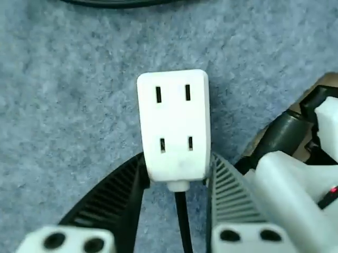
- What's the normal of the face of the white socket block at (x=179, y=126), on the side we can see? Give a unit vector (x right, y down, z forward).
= (-0.06, 0.24, -0.97)
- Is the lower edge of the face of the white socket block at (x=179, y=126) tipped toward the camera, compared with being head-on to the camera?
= No.
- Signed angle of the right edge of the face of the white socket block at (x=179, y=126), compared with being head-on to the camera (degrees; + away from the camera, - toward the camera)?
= -1
